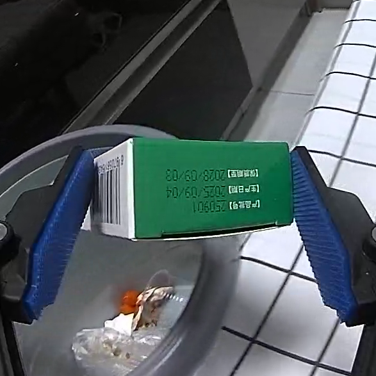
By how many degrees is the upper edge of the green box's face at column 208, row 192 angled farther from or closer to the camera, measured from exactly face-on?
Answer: farther from the camera by 4°
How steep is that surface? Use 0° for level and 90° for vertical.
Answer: 52°
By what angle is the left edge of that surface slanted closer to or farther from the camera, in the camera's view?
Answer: closer to the camera by 25°
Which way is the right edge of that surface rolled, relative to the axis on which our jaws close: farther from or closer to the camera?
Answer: farther from the camera
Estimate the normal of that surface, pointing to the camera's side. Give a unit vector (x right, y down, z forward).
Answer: x=0.37, y=-0.07, z=-0.92
